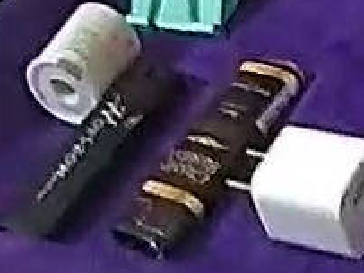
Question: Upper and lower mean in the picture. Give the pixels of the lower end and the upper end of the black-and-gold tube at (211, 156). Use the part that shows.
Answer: (135, 254) and (289, 61)

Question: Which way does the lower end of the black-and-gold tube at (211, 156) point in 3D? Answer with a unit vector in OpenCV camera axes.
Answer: [-0.58, 0.67, -0.46]

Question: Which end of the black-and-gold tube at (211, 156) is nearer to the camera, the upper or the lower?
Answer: lower

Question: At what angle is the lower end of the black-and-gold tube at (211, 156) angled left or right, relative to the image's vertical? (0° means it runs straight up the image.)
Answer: left by 39°

